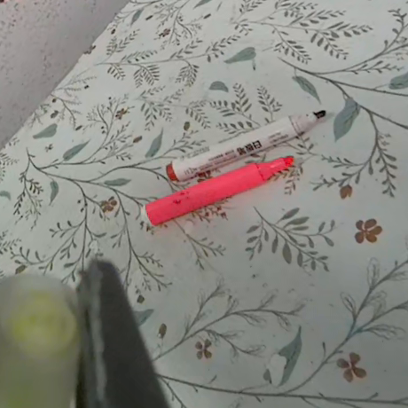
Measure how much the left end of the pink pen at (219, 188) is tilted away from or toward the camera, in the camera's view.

Away from the camera by 9 deg.

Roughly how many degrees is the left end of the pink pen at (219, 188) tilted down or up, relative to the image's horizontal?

Down by 21 deg.

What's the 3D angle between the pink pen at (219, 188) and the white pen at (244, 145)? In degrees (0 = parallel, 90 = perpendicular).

2 deg.

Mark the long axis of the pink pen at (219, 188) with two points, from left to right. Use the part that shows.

(146, 216) and (294, 159)

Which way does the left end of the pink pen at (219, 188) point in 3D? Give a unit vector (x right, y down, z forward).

(-0.92, 0.35, 0.19)

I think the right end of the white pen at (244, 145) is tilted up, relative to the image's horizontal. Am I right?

Yep.

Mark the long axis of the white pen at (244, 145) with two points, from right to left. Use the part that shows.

(326, 113) and (167, 176)

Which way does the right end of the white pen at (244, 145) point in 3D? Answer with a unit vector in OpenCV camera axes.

(0.91, -0.35, -0.22)

